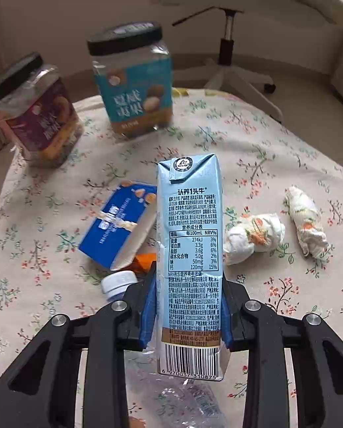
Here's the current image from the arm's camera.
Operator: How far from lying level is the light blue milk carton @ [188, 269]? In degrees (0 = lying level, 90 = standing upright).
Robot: 10 degrees
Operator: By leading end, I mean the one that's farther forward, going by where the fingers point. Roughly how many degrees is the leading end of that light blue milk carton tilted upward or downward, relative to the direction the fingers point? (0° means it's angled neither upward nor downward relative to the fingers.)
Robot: upward by 61 degrees
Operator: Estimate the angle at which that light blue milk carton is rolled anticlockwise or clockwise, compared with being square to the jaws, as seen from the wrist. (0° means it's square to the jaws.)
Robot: anticlockwise by 2 degrees
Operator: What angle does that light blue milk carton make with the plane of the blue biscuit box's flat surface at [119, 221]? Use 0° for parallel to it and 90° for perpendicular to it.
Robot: 17 degrees
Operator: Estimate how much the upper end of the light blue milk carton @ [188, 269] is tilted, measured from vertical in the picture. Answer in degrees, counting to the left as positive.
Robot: 1
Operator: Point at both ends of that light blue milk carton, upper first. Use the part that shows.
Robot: [185, 154] and [190, 382]
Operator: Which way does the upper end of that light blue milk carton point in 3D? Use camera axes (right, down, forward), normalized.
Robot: [0.00, -0.97, 0.26]
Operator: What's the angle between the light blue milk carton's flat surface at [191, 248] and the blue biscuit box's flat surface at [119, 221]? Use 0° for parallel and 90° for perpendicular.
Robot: 18 degrees
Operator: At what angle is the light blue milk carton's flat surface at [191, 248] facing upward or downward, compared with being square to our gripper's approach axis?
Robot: upward by 28 degrees
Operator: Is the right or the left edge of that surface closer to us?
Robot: the right edge
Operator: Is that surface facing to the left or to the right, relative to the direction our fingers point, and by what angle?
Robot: to the left by 14 degrees
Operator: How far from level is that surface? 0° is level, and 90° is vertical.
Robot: 16 degrees
